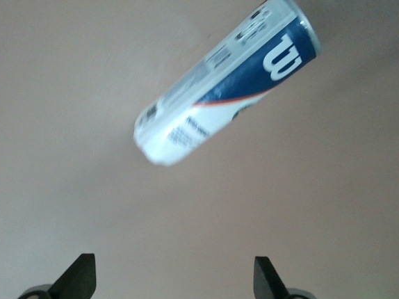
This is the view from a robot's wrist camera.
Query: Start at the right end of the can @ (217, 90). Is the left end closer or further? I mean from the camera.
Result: further
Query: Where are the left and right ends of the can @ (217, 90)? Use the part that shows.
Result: (143, 153) and (304, 15)
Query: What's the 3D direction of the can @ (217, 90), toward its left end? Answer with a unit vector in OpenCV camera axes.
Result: x=-0.74, y=0.57, z=0.35
